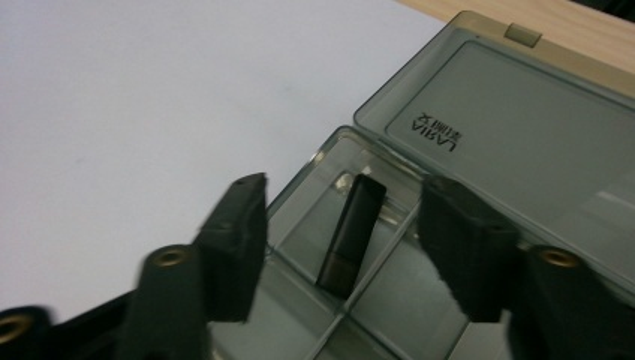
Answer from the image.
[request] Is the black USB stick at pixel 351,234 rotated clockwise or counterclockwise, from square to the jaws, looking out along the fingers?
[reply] CW
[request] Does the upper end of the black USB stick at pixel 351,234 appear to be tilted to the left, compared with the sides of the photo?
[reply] No
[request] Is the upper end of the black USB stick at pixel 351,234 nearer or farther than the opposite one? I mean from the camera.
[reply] Farther
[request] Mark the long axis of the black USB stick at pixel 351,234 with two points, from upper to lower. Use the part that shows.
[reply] 371,177 and 330,293
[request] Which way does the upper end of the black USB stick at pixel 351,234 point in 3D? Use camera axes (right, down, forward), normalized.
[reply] [0.36, -0.87, 0.35]
